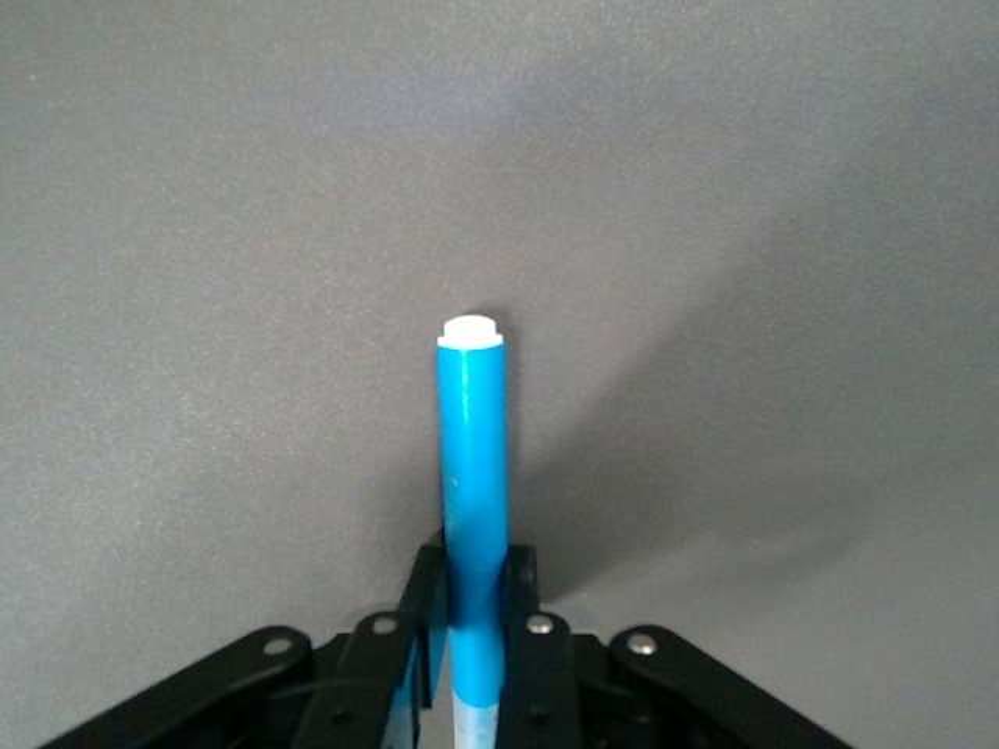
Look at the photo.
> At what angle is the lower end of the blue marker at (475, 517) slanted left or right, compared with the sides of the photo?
0°
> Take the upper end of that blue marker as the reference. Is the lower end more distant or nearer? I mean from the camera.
More distant
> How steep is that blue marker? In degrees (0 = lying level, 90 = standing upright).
4°
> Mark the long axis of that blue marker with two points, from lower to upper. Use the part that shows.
(476, 748) and (473, 315)
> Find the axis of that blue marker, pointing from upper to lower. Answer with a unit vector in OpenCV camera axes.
x=0.00, y=0.97, z=0.25
